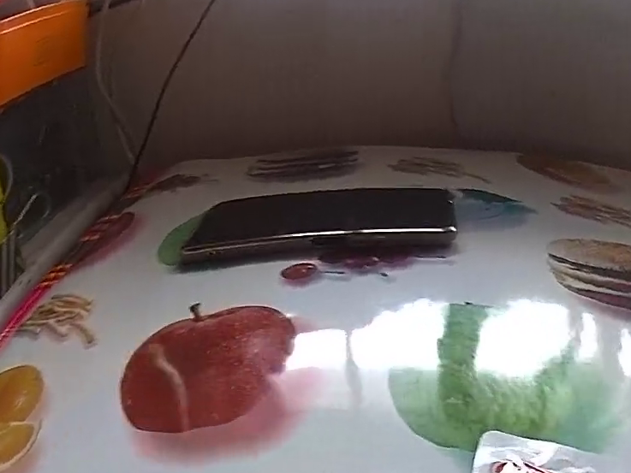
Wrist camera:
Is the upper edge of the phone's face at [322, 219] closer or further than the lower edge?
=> further
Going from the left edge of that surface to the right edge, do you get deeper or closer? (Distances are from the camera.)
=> closer
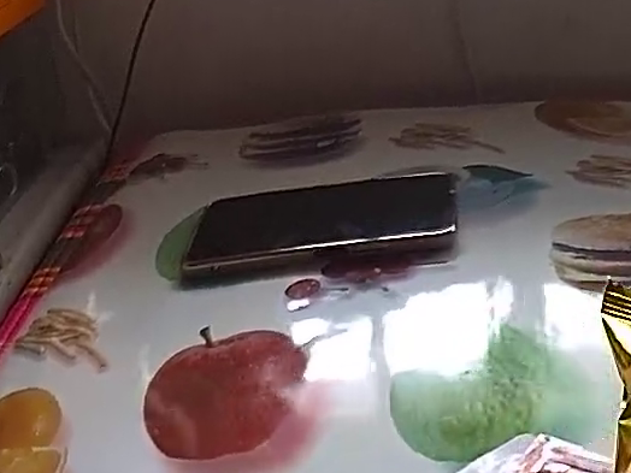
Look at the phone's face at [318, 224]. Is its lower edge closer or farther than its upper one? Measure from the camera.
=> closer
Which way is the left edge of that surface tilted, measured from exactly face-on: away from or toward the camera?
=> away
